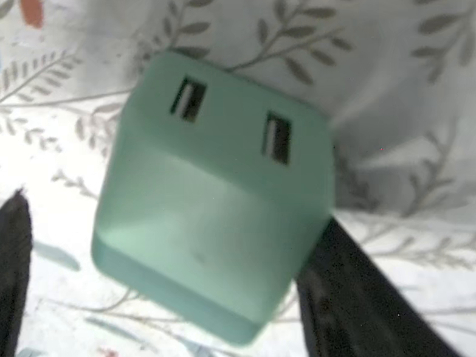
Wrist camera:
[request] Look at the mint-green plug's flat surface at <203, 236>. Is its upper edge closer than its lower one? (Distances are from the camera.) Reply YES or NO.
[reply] YES
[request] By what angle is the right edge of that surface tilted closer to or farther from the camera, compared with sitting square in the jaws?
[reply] 18 degrees closer
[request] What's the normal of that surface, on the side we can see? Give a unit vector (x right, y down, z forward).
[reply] x=-0.15, y=0.61, z=-0.78
